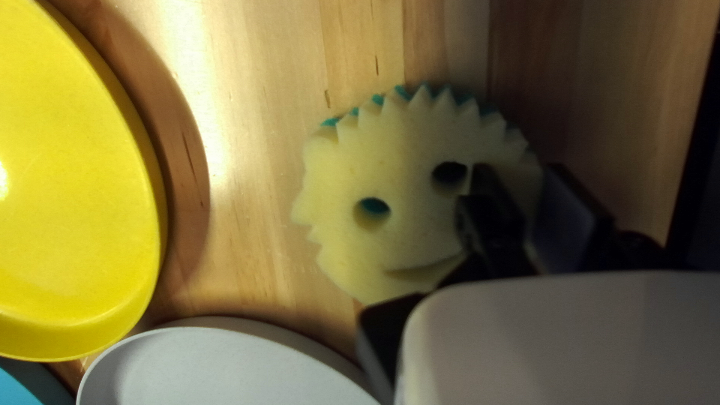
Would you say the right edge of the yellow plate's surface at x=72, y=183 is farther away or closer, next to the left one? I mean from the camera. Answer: closer
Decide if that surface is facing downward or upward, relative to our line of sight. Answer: downward
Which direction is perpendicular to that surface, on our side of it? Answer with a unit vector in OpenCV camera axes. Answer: (-0.16, 0.41, -0.90)
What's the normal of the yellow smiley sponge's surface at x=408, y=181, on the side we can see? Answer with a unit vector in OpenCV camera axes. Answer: (-0.11, 0.32, -0.94)
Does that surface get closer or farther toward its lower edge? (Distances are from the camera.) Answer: farther
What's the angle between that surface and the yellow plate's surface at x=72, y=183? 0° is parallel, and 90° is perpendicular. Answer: 7°
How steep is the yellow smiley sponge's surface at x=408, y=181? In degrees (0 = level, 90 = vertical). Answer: 6°
